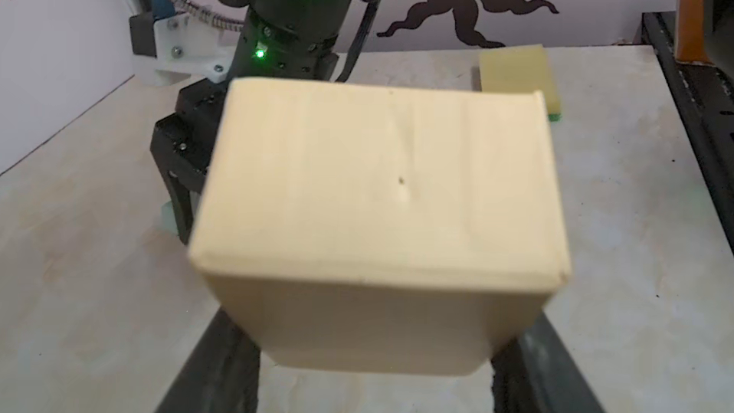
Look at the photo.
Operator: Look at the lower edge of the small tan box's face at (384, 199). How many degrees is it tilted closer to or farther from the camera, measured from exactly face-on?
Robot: closer to the camera by 21 degrees
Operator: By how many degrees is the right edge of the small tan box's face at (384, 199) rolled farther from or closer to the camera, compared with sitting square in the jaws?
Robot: closer to the camera by 2 degrees
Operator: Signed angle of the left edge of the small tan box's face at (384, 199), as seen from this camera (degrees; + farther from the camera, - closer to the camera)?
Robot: 0
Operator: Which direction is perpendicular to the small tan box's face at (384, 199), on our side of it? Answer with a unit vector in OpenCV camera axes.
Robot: (-0.03, -0.34, -0.94)
